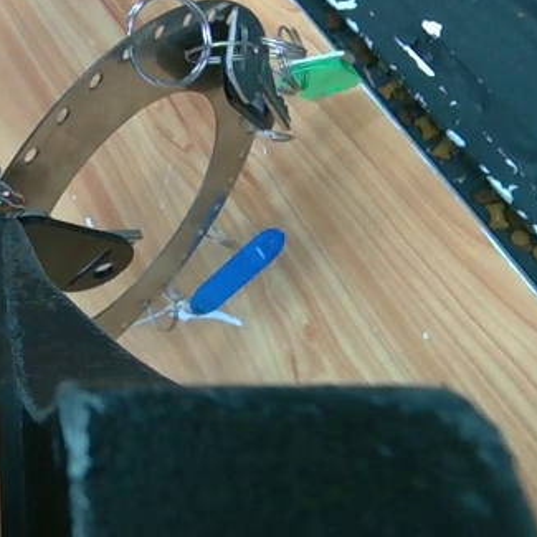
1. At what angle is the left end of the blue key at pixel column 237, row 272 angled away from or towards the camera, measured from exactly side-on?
away by 19 deg
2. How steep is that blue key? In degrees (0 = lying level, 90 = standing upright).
0 deg
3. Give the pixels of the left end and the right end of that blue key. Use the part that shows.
column 192, row 312 and column 283, row 231
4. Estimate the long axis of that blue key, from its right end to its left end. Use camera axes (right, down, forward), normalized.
[-0.70, 0.65, 0.28]
